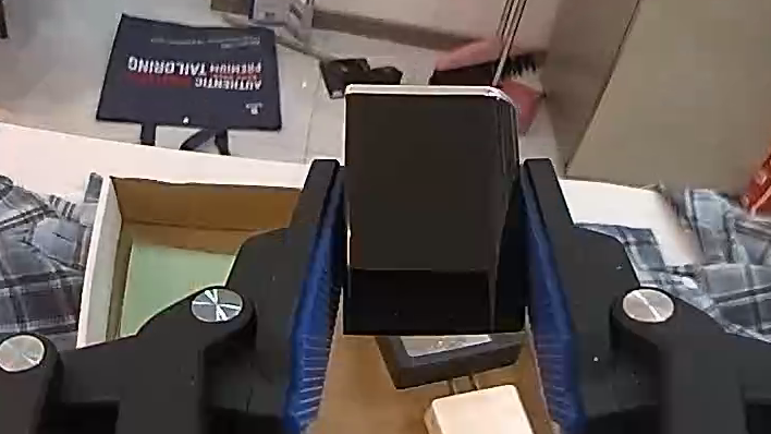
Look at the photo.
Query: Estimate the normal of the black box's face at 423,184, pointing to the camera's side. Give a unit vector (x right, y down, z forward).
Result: x=-0.08, y=-0.06, z=-1.00
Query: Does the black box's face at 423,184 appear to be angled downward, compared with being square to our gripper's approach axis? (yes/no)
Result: no
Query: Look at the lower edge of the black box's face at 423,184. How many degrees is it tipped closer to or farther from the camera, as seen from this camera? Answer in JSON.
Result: {"direction": "closer", "degrees": 6}
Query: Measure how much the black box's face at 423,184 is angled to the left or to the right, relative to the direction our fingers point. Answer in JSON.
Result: {"direction": "left", "degrees": 2}
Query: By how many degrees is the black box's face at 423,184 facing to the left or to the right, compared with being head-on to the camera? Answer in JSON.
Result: {"direction": "left", "degrees": 1}
